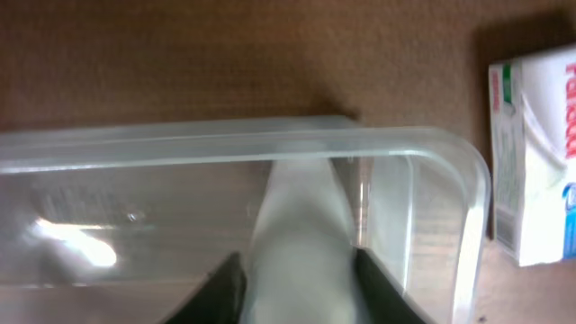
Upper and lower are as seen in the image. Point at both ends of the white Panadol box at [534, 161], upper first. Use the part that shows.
[533, 54] and [536, 268]
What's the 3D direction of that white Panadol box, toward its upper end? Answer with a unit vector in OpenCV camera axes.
(-0.26, -0.92, -0.30)
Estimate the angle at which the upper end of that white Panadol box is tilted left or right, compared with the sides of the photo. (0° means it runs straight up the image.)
left by 1 degree
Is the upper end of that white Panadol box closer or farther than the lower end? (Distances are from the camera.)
closer
